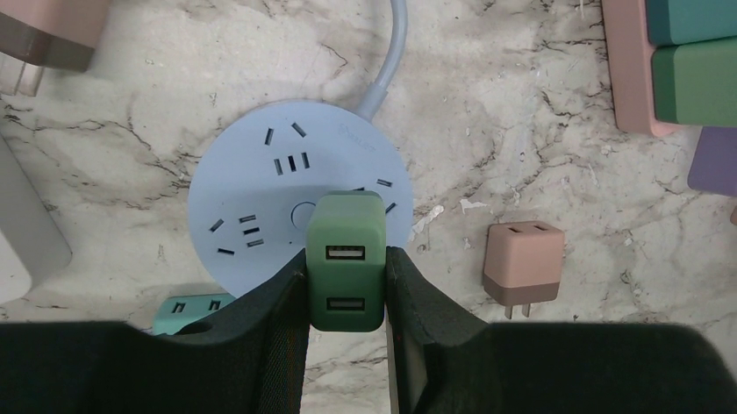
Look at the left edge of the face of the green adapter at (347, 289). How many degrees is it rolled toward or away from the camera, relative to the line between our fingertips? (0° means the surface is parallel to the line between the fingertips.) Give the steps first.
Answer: Normal (right, down, forward): x=0.03, y=0.26, z=-0.97
Line between the fingertips: x=1.00, y=0.00, z=0.01
Result: 1° toward the camera.
